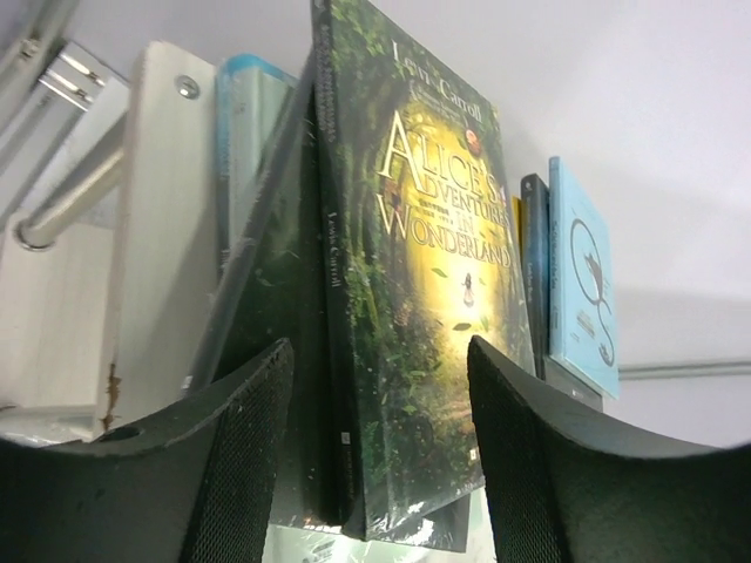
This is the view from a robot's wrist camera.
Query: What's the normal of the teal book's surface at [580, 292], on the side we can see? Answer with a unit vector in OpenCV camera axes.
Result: [0.72, -0.18, -0.67]
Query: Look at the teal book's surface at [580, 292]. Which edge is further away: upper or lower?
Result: Upper.
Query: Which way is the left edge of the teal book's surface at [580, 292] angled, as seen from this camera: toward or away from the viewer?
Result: Toward.
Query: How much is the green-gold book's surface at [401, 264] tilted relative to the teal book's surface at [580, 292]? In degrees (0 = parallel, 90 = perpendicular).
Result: 1°.
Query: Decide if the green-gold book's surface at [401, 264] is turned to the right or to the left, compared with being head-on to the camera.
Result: Right.
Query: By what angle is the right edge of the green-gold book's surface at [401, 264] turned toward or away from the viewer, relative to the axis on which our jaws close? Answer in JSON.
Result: {"direction": "away", "degrees": 48}
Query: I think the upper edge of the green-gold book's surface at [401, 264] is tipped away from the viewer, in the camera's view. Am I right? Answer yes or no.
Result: Yes.
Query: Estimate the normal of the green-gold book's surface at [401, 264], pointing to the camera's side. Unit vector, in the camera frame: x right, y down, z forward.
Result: [0.73, -0.18, -0.66]
